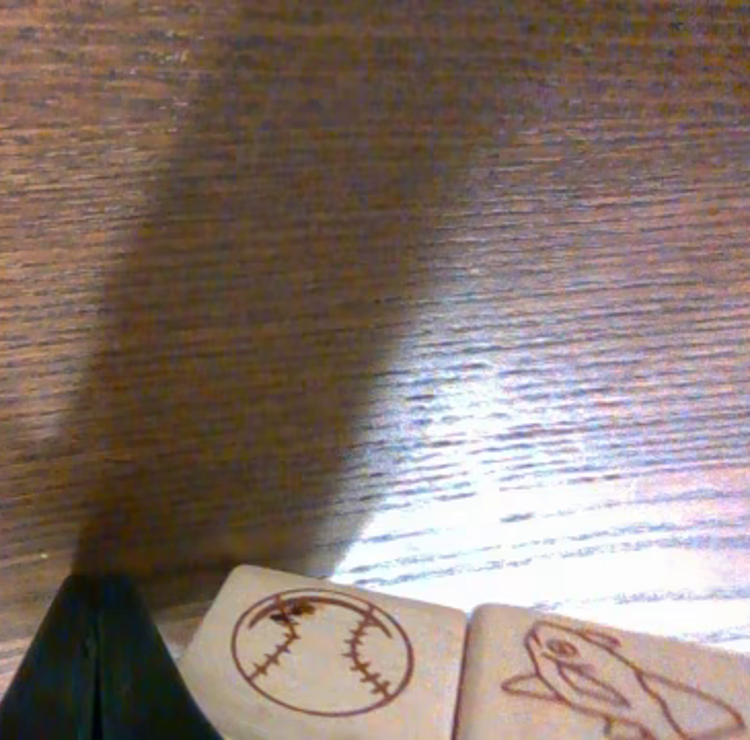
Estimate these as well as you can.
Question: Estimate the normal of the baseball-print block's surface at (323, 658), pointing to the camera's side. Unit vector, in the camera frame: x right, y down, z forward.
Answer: (0.05, -0.92, -0.39)

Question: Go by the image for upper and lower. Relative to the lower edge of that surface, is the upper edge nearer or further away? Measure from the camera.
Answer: Further away.

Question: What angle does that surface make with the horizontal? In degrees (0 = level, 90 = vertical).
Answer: 88 degrees.

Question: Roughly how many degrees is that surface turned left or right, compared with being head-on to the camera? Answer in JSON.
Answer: {"direction": "right", "degrees": 6}

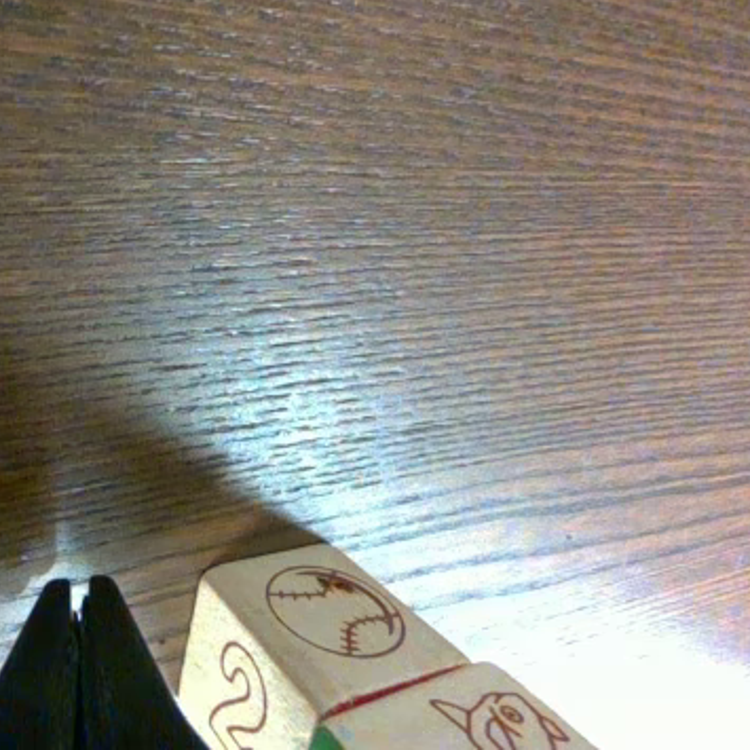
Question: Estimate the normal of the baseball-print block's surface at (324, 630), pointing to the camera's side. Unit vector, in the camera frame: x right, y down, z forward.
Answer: (0.18, -0.93, -0.32)

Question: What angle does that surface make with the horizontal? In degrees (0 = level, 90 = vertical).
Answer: 89 degrees.

